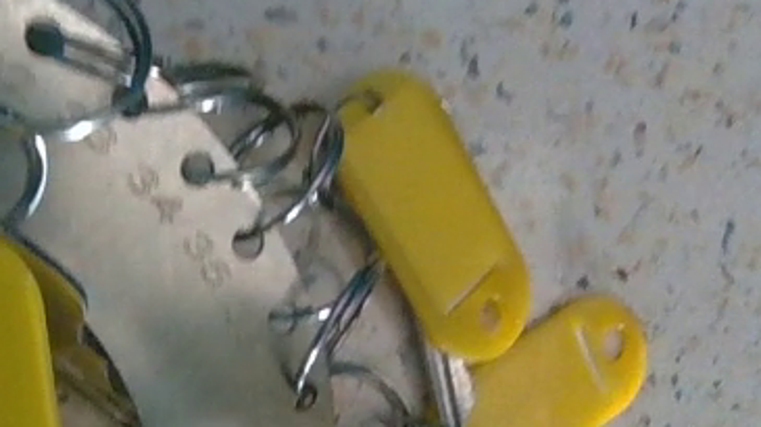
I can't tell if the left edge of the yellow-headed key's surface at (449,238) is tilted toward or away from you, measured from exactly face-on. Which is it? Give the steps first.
Normal (right, down, forward): (0.49, -0.04, -0.87)
Result: Toward me.
